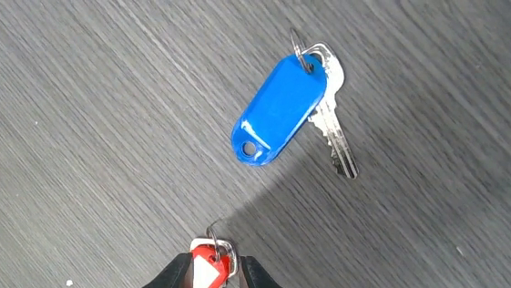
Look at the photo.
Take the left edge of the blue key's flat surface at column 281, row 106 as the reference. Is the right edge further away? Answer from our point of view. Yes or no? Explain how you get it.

Normal (right, down, forward): [-0.30, 0.10, -0.95]
Result: no

